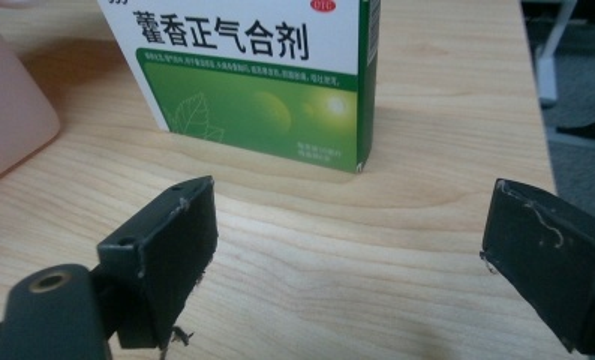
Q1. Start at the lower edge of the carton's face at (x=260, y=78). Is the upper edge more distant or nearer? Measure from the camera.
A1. nearer

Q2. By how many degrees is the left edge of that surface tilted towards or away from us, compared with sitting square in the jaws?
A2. away from us by 22 deg

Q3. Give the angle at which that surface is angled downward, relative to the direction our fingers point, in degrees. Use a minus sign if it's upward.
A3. 28

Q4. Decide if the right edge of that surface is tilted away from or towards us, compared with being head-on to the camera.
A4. towards us

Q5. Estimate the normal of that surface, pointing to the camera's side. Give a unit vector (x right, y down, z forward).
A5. [-0.42, 0.66, -0.63]

